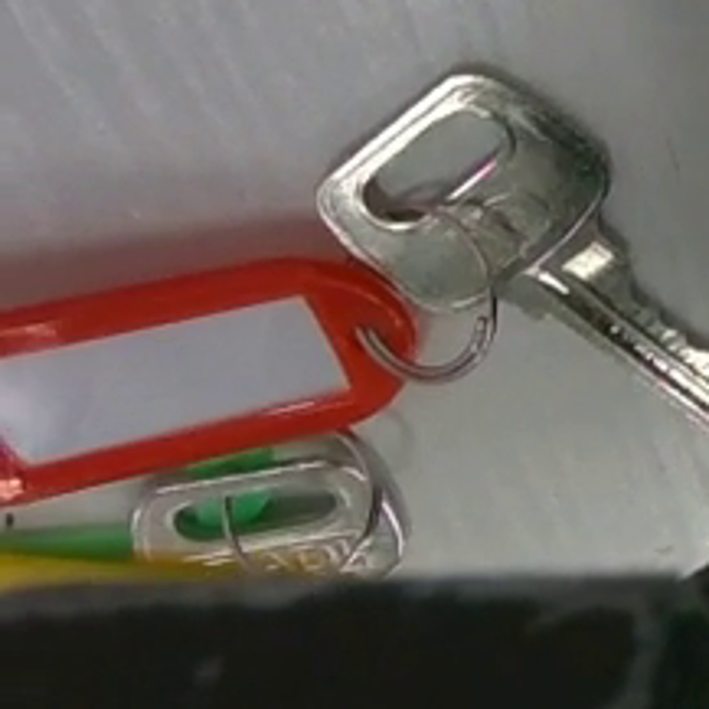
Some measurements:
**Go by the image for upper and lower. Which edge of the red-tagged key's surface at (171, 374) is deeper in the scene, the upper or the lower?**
Lower

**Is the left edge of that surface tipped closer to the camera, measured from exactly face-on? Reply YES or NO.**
NO

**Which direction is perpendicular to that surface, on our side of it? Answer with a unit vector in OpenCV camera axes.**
x=-0.09, y=0.64, z=-0.76

